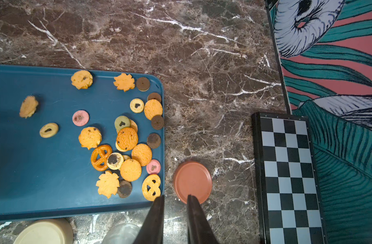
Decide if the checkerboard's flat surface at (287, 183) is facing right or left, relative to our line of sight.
right

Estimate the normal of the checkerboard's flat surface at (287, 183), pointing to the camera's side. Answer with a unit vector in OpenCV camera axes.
(0.23, -0.24, -0.94)

